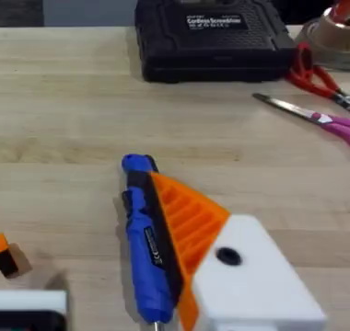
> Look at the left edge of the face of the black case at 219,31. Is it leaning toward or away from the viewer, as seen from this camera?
Toward the viewer.
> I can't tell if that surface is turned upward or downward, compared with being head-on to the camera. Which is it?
Upward.
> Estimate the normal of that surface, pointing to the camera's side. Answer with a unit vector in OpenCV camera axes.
[0.23, -0.51, -0.83]
